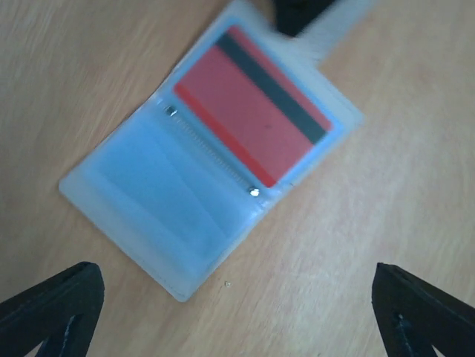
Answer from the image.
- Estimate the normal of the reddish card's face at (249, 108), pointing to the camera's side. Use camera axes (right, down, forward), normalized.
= [0.09, -0.04, -1.00]
